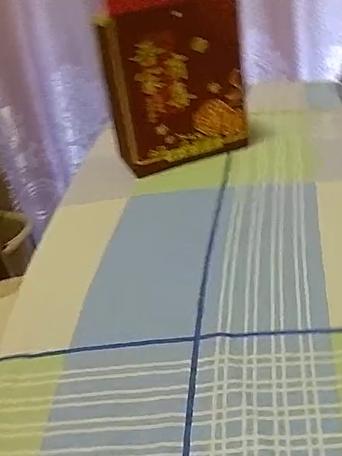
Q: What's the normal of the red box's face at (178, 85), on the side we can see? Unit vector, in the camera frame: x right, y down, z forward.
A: (0.32, 0.43, -0.84)
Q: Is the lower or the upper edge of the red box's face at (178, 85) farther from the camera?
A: Lower.
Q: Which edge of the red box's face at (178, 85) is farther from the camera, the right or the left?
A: Right.
